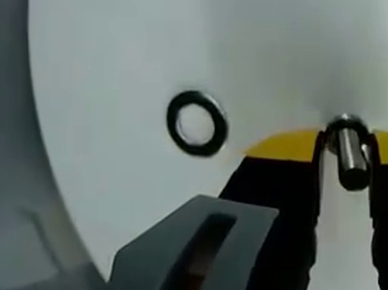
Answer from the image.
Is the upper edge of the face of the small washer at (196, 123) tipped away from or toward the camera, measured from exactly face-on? Toward the camera.
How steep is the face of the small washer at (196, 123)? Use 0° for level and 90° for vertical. 0°.
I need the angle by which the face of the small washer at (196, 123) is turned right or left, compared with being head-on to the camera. 26° left.
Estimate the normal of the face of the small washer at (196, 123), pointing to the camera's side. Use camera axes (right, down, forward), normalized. (-0.44, 0.26, -0.86)
